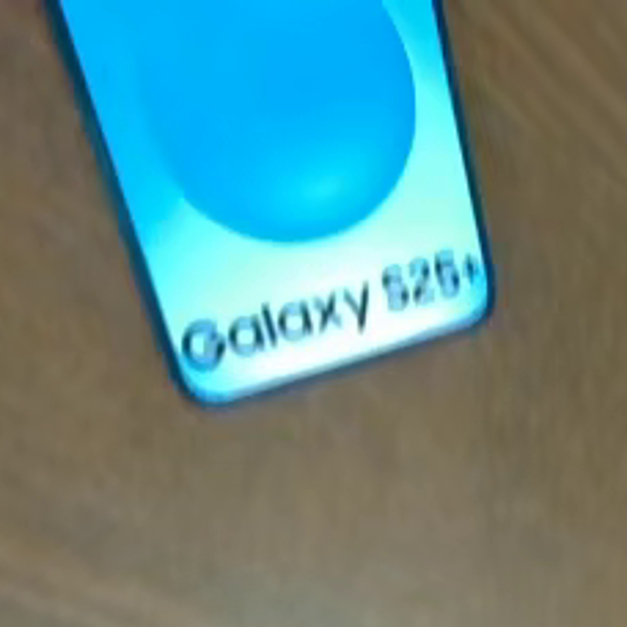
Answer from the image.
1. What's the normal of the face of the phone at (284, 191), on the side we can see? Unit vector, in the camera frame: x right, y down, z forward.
[0.27, 0.04, -0.96]
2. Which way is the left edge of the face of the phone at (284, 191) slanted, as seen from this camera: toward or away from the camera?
Toward.
